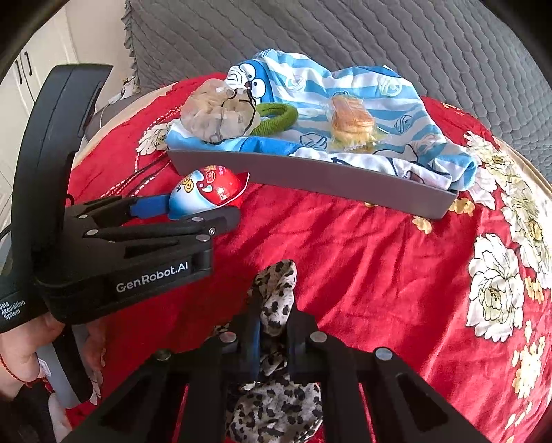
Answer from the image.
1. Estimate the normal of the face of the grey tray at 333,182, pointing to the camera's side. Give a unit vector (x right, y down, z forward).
[-0.30, 0.77, -0.55]
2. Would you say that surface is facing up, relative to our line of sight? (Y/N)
N
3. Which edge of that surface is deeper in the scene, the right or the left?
Left.
